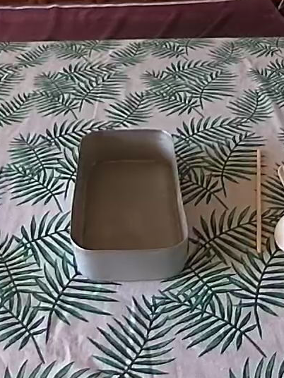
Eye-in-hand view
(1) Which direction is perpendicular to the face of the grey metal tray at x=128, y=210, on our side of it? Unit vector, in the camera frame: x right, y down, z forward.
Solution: (-0.04, -0.70, -0.71)
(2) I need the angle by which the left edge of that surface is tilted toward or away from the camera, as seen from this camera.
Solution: 4 deg away
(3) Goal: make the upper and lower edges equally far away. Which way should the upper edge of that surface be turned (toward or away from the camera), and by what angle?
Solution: Turn it 42 deg toward the camera
